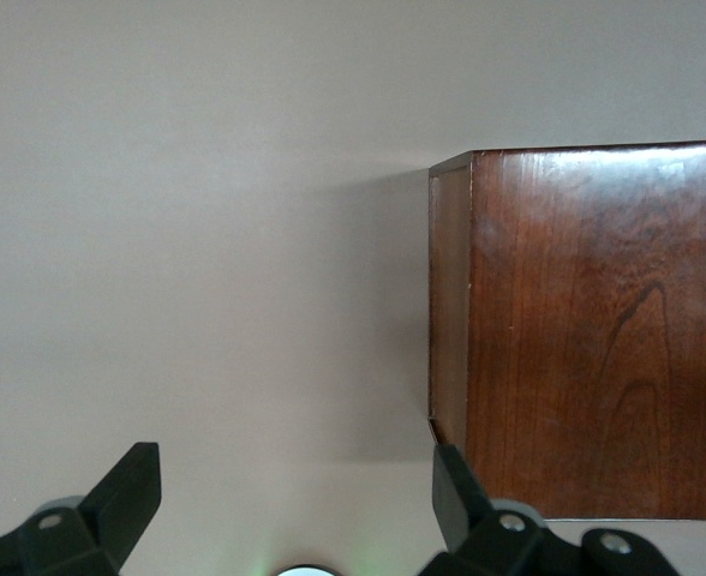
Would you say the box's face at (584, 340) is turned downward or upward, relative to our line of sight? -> Downward.
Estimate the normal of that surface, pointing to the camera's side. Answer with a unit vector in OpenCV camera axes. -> [0.00, 0.18, -0.98]
